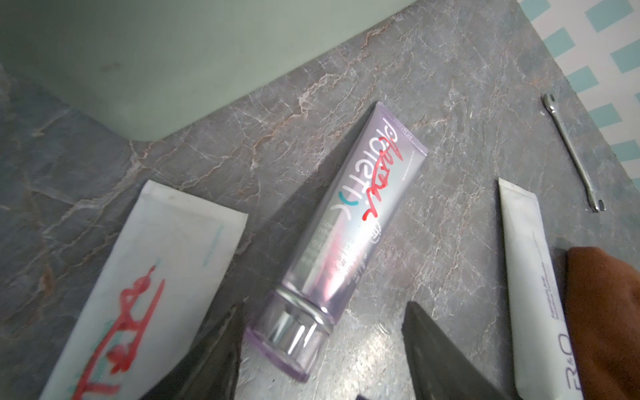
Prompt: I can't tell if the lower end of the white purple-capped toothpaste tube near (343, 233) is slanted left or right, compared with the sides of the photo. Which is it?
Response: Left

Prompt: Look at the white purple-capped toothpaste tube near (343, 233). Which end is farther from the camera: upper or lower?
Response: Upper

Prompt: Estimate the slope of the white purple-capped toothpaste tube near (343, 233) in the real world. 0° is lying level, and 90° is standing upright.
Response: 7 deg

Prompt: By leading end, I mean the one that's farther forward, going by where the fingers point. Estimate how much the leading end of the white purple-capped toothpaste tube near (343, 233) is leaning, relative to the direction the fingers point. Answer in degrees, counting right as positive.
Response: 33

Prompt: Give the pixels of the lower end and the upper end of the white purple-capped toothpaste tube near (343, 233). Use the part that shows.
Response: (276, 366) and (403, 113)

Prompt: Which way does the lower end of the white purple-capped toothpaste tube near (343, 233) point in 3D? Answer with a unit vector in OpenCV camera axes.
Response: (-0.48, 0.74, -0.46)

